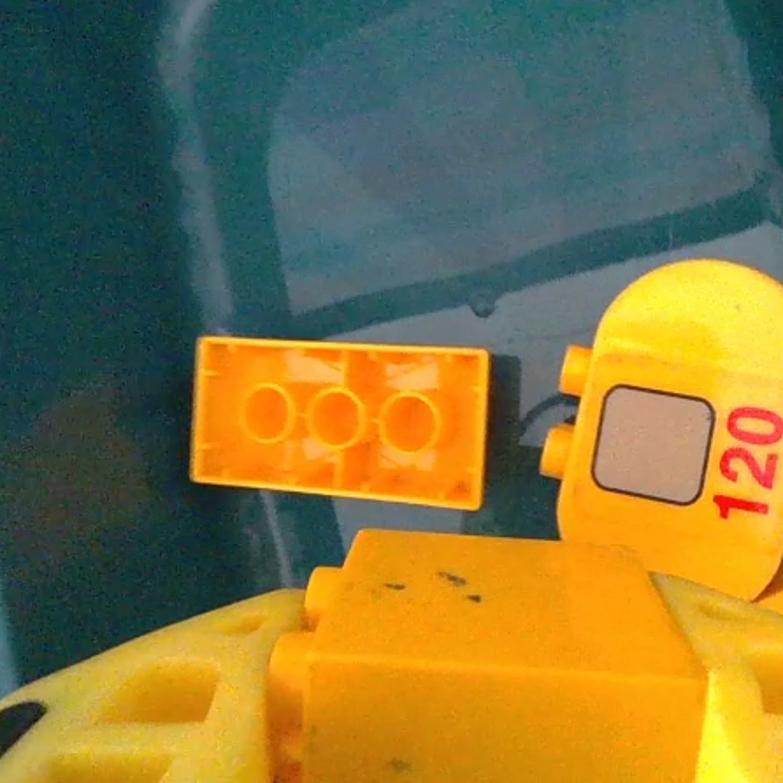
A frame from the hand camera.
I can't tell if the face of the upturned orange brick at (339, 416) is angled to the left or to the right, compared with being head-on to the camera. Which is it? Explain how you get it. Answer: Normal (right, down, forward): (-0.32, -0.02, -0.95)
Result: Left.
